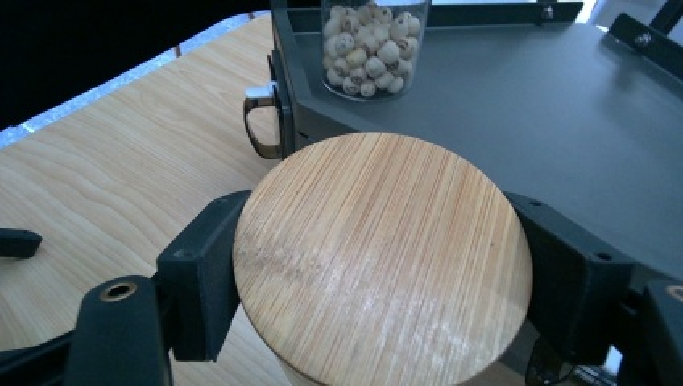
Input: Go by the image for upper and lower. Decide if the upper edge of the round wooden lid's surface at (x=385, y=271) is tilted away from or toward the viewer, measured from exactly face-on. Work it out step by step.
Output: Normal (right, down, forward): x=0.02, y=-0.58, z=-0.81
Result: away
